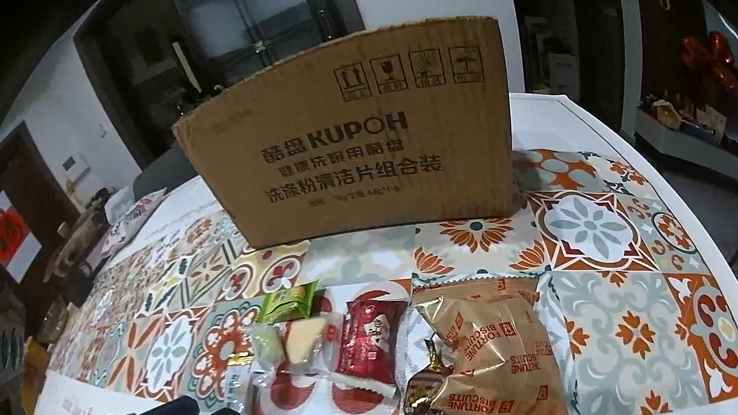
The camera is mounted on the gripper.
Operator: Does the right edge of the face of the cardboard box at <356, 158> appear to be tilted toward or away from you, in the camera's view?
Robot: Toward.
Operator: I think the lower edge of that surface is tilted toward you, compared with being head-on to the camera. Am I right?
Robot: Nope.
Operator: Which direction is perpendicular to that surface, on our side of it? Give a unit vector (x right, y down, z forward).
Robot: (-0.16, 0.61, -0.78)
